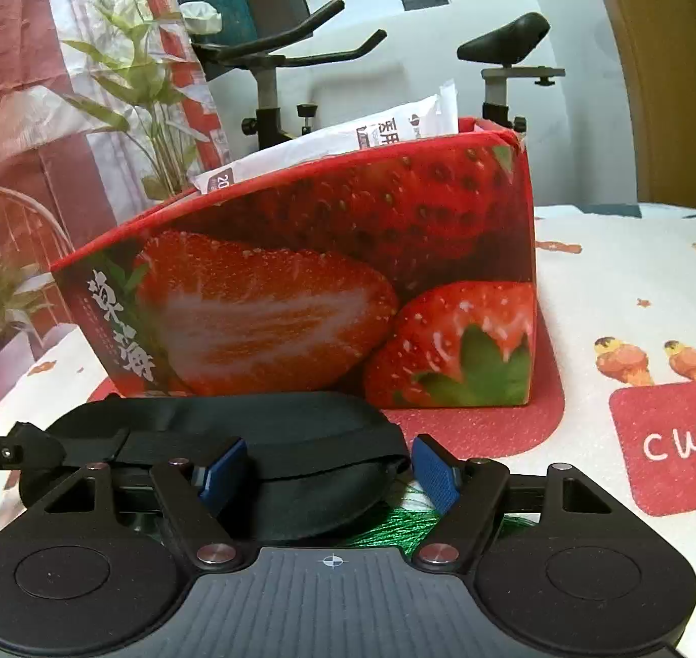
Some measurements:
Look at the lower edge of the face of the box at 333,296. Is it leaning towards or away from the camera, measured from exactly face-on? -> Away.
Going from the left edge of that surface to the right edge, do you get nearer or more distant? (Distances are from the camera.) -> Nearer.
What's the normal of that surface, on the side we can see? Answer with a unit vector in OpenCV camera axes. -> (-0.26, 0.55, -0.79)
